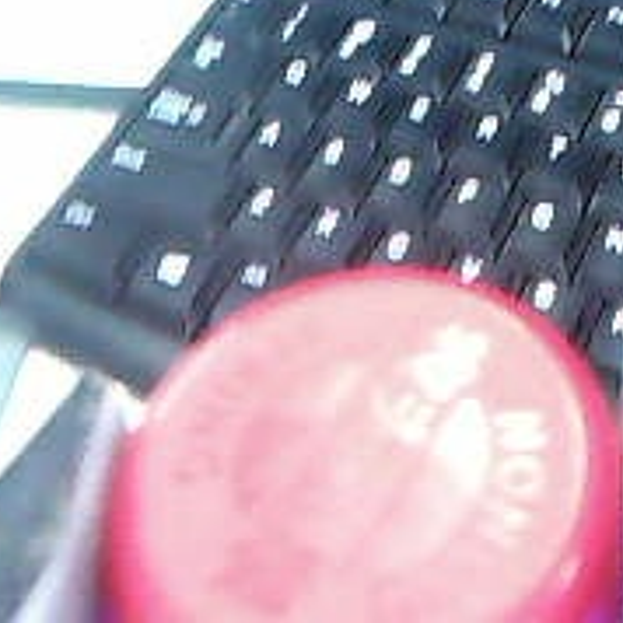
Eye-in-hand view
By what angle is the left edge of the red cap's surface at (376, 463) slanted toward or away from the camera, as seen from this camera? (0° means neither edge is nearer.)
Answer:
2 degrees away from the camera
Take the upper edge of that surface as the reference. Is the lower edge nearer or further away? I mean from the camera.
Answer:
Nearer
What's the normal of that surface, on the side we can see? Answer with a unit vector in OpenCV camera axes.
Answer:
(-0.05, -0.63, -0.77)
